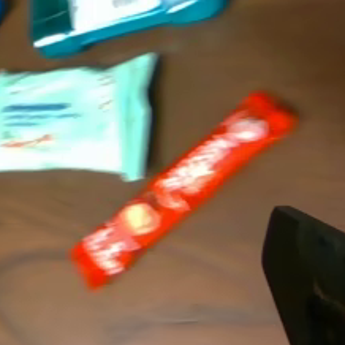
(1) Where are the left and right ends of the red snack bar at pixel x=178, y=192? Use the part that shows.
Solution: x=81, y=275 and x=281, y=104
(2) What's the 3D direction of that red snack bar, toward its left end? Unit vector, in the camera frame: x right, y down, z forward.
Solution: [-0.74, 0.67, 0.06]
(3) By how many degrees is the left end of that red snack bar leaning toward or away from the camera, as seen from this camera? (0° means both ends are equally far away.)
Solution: 4 deg away.
